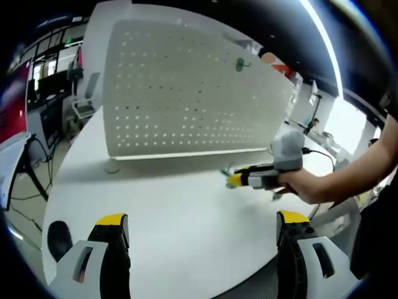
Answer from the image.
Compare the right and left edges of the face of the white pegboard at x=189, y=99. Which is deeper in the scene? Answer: right
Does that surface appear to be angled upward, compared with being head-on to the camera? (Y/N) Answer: N
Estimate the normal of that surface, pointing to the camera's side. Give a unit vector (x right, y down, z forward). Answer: (0.40, 0.55, -0.73)
